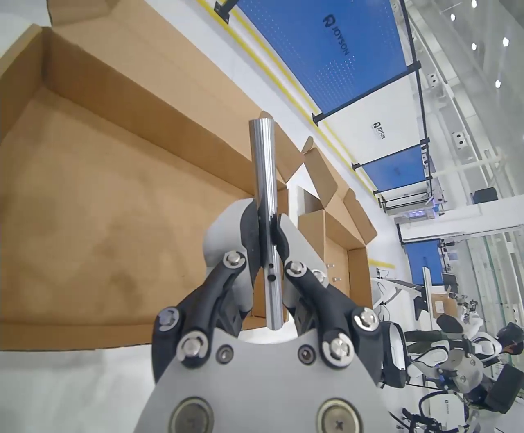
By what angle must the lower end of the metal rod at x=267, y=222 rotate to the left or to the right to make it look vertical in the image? turn it left by 4 deg
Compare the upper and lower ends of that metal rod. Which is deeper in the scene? lower
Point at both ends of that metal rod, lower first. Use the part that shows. x=275, y=330 and x=260, y=117
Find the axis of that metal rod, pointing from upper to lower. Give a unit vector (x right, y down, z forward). (0.07, 0.98, 0.19)
